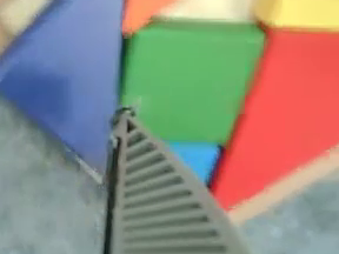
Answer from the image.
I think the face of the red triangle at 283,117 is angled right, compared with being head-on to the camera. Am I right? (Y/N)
Y

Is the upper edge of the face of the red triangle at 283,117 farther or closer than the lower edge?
closer

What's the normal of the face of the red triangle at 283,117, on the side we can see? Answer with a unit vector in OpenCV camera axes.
[0.31, 0.60, -0.74]

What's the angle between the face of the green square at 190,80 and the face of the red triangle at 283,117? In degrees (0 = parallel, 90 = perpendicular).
1°

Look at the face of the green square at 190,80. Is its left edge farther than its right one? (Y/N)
N

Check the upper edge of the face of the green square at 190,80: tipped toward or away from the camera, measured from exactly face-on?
toward the camera

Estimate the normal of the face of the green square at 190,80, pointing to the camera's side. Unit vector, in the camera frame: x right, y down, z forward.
[0.29, 0.59, -0.75]

